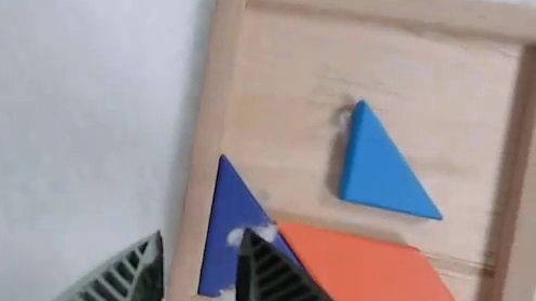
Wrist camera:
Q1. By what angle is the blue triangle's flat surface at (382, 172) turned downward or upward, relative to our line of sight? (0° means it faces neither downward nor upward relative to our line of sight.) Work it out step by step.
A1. Normal (right, down, forward): [0.09, -0.06, -0.99]
Result: up by 1 deg

